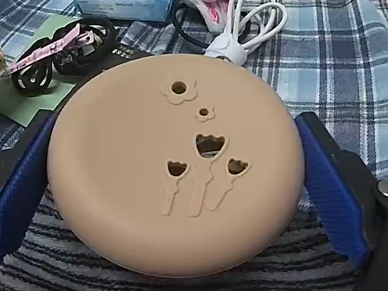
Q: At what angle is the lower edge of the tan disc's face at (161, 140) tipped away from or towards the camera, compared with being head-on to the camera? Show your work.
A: Normal (right, down, forward): (0.07, -0.54, -0.84)
Result: Towards by 33 degrees
